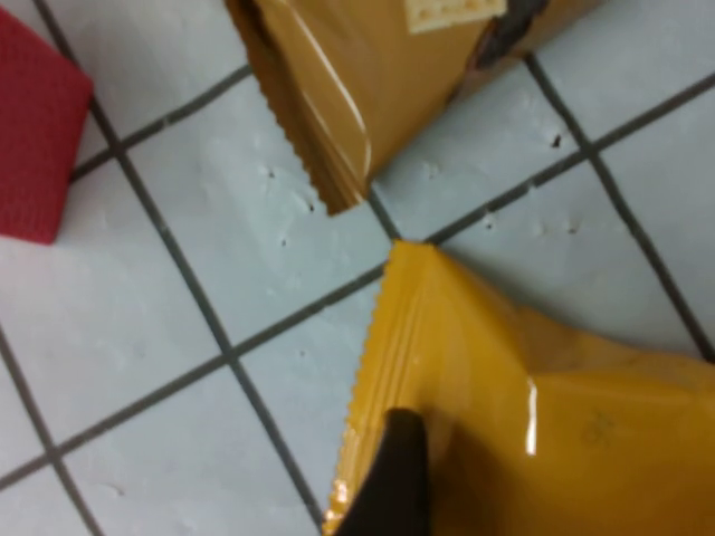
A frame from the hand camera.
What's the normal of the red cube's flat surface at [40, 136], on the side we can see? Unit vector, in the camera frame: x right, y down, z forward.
[0.97, 0.22, -0.10]

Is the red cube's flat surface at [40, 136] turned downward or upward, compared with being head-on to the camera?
downward

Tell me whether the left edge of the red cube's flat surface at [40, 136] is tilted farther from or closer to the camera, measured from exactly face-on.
closer to the camera

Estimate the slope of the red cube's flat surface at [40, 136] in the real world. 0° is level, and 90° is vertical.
88°

